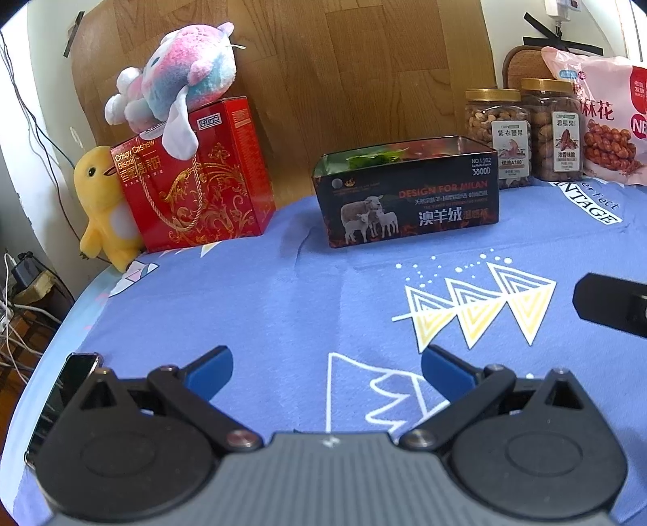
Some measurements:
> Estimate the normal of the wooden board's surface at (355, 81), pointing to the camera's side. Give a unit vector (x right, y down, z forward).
(-0.03, 0.58, -0.81)
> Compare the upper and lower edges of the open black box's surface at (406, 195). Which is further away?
Lower.
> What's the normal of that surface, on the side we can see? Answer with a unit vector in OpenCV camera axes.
(-0.07, 0.52, -0.85)
